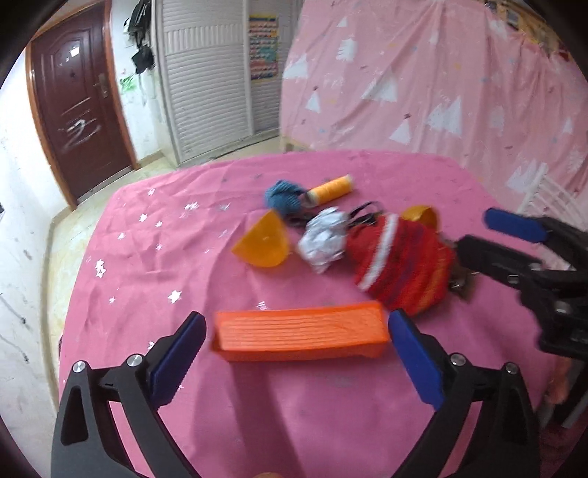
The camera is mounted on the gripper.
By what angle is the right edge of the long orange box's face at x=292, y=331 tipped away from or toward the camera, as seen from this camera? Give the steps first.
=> Normal (right, down, forward): x=-0.09, y=-0.60, z=-0.79
Result: Toward the camera by 6°.
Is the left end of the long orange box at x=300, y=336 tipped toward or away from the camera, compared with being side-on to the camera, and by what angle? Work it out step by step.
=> Ends: left x=212, y=334; right x=389, y=328
Axis, right to left (right, down, forward): x=-1.00, y=0.05, z=0.05
Result: Away from the camera by 3°.
